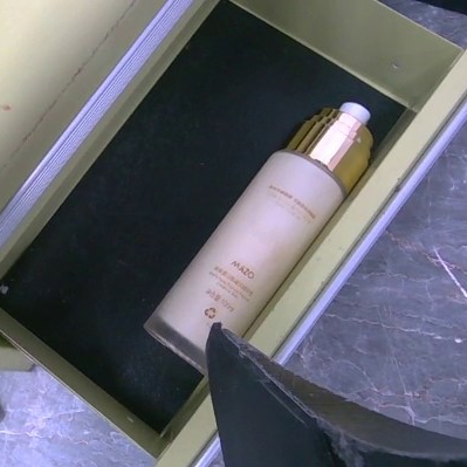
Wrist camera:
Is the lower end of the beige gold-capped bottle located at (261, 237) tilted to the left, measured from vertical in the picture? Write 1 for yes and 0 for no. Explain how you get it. Ends: lower (169, 349); upper (366, 109)
Result: 1
